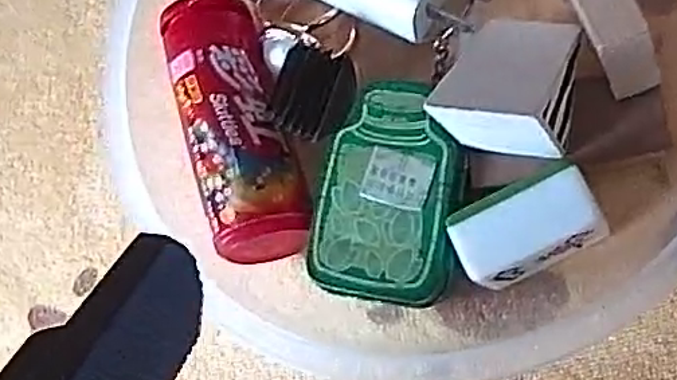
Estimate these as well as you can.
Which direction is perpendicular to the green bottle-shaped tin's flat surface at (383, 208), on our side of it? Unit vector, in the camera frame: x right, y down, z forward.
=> x=-0.41, y=-0.20, z=-0.89
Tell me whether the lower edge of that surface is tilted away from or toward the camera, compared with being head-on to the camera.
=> toward the camera
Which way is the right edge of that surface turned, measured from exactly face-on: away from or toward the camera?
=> toward the camera
